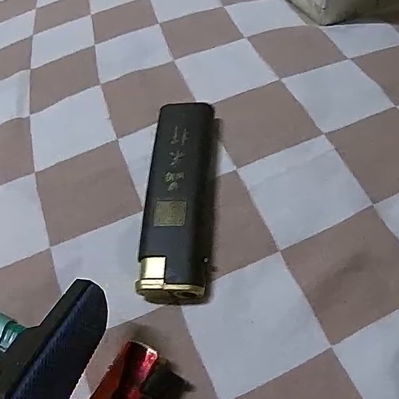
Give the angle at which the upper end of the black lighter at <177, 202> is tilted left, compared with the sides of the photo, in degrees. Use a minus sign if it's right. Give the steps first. Ends: upper <191, 101>; lower <168, 303>
Result: -7
